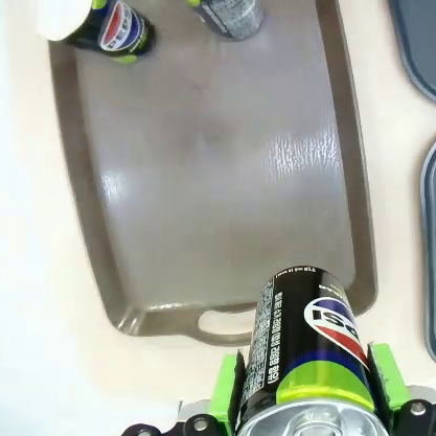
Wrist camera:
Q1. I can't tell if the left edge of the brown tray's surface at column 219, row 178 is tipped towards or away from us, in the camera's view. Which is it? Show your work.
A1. Normal (right, down, forward): (-0.26, 0.23, -0.94)
Result: Away.

